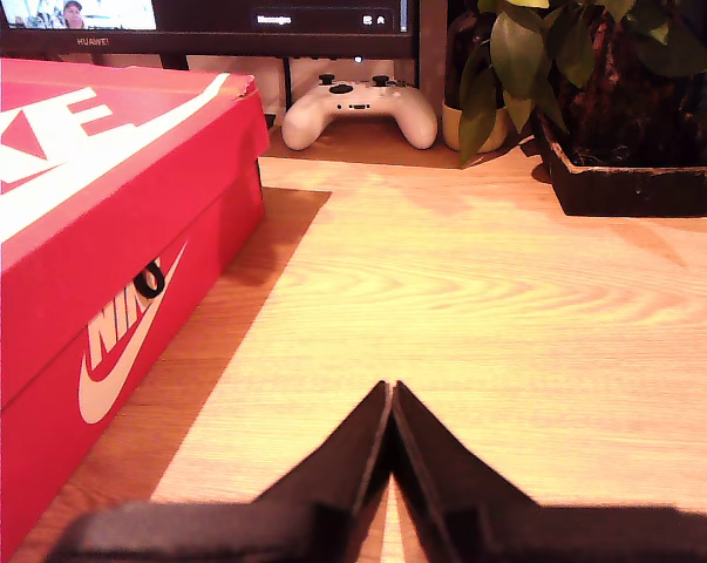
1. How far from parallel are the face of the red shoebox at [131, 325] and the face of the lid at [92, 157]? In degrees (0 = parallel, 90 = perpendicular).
84°
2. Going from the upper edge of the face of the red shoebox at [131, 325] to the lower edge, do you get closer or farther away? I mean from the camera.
farther away
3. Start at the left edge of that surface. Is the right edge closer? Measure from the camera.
no
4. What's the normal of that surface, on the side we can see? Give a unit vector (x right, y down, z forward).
(0.97, 0.20, -0.15)
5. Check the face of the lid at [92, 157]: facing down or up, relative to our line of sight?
up
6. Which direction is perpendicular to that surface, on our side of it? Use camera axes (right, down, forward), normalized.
(-0.03, -0.80, -0.60)
